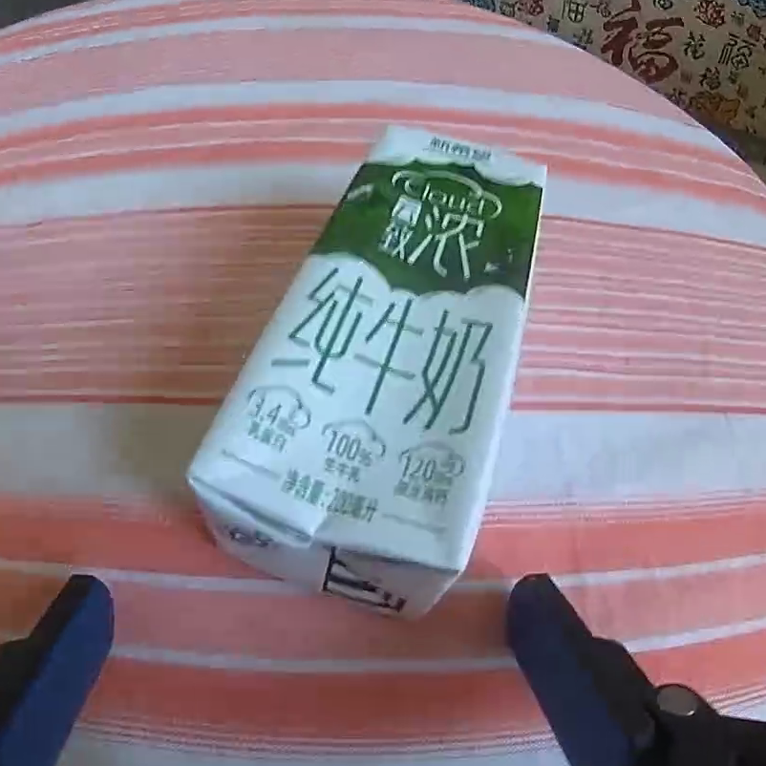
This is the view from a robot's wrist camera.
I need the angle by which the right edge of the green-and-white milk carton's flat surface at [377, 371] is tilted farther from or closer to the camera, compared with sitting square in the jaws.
1° closer to the camera
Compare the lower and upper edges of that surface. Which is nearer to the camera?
The lower edge
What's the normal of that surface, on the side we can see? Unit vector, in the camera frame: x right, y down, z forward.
[0.08, -0.55, -0.83]
